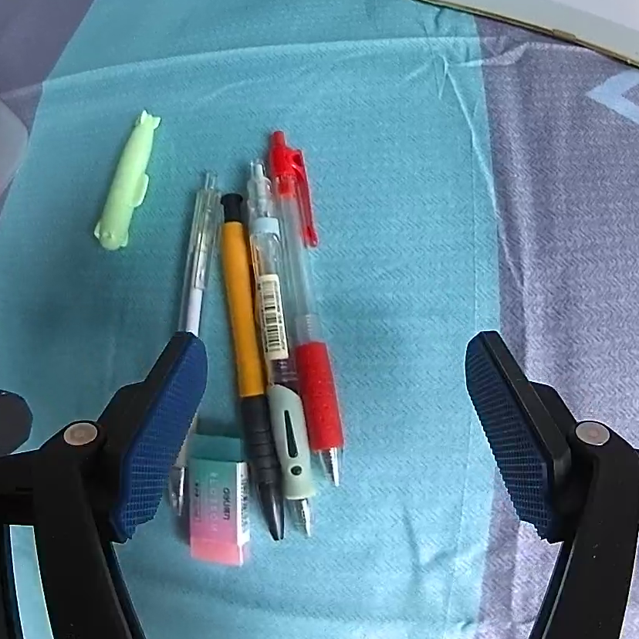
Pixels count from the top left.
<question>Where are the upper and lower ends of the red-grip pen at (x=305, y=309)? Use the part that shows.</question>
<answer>(x=282, y=130) and (x=331, y=485)</answer>
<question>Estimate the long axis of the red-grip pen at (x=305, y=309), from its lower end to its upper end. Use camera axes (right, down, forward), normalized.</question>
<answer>x=-0.14, y=-0.96, z=0.23</answer>
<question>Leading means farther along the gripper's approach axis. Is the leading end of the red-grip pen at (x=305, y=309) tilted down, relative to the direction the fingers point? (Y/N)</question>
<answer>N</answer>
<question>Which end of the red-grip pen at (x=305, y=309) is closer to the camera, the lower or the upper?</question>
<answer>The lower end</answer>
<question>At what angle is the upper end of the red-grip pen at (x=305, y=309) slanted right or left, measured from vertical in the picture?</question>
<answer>8° left</answer>
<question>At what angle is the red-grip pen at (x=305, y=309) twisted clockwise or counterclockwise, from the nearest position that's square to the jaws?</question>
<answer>12° counterclockwise</answer>
